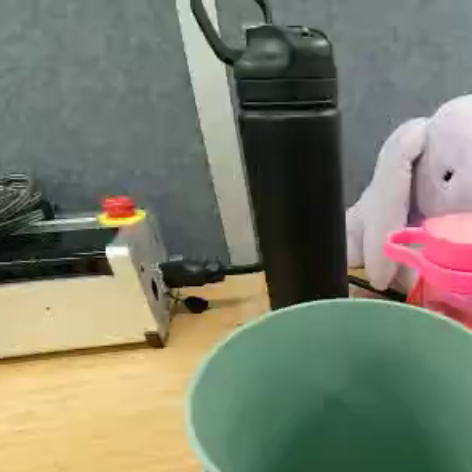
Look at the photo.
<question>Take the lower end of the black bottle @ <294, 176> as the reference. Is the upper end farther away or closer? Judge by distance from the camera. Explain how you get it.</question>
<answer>Ends: upper <278, 1>; lower <307, 306>
Axis, lower to upper (right, down, forward): (-0.14, -0.95, -0.28)
Result: closer</answer>
